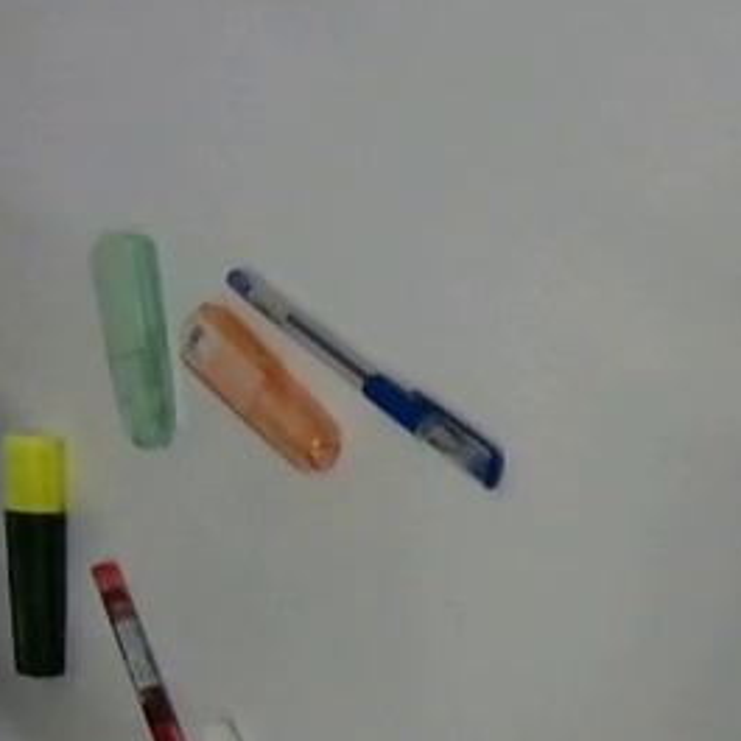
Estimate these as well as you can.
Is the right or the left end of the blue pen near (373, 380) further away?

Left.

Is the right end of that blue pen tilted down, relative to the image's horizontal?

Yes.

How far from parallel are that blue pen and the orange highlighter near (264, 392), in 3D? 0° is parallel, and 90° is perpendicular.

10 degrees.

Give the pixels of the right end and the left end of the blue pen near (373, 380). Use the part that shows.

(503, 475) and (228, 274)

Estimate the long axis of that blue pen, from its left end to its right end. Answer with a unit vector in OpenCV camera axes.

(0.58, 0.43, -0.69)

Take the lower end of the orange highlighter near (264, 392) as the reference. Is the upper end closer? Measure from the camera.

No.

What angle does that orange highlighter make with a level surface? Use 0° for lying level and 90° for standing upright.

4 degrees.

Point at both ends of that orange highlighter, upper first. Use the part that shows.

(189, 316) and (334, 463)

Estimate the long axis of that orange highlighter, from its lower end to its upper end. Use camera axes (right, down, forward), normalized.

(-0.57, -0.57, 0.59)

